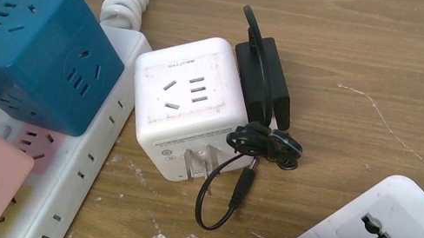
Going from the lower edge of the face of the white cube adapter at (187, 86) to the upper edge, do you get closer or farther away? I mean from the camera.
Farther away
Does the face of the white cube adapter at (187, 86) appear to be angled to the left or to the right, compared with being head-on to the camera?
Left
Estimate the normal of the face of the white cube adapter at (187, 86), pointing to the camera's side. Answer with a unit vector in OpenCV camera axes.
(-0.18, -0.57, -0.80)
